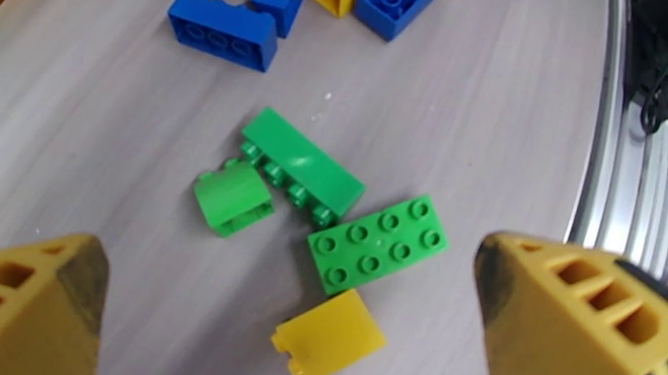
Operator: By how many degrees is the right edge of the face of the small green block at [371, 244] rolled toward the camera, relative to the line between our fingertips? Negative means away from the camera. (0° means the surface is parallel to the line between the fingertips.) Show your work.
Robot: Normal (right, down, forward): [0.06, -0.26, -0.96]
Line between the fingertips: [0.99, -0.02, 0.13]
Result: 4
